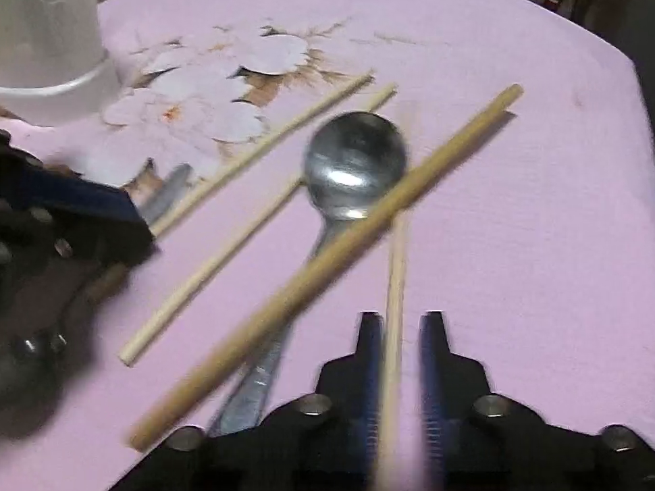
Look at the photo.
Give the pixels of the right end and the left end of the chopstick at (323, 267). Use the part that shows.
(522, 89) and (130, 446)
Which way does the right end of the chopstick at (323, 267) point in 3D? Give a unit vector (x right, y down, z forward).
x=0.68, y=-0.60, z=0.42
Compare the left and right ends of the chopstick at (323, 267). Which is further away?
the right end
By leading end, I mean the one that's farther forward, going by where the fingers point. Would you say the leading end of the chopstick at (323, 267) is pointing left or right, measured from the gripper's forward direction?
right
